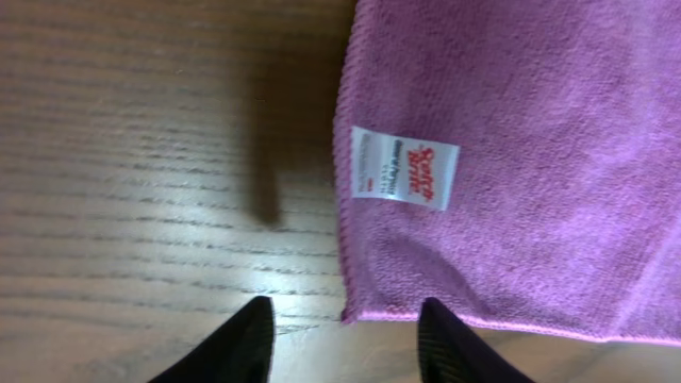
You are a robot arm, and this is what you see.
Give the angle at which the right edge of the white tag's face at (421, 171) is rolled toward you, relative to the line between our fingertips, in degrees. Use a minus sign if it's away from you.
-2

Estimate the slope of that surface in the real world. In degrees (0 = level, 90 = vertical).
8 deg

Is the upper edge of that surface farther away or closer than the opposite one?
closer

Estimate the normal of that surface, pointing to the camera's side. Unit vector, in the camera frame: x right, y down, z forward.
[0.03, 0.25, -0.97]

